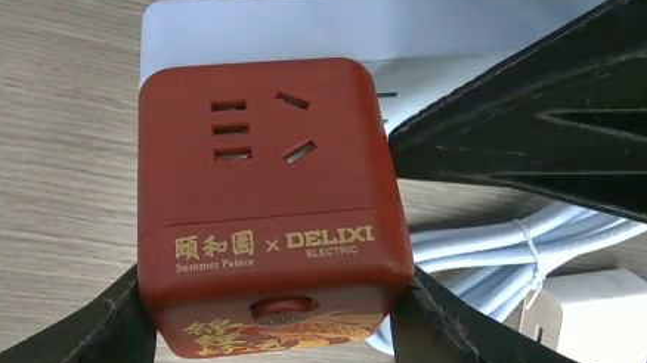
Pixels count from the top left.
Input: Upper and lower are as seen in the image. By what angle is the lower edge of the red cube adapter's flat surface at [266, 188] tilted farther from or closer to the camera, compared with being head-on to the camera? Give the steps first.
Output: Normal (right, down, forward): (0.08, -0.49, -0.87)
Result: 29 degrees closer to the camera
